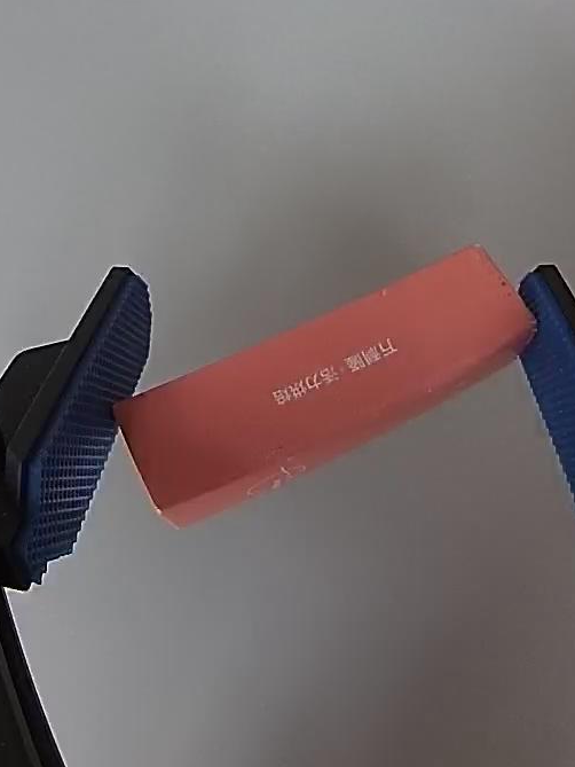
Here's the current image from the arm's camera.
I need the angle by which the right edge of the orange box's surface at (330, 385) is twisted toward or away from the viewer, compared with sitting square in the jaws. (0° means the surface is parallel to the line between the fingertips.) 5° away from the viewer
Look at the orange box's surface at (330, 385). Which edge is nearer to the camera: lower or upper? The lower edge
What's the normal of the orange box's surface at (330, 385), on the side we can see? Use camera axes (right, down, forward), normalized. (0.04, -0.24, -0.97)
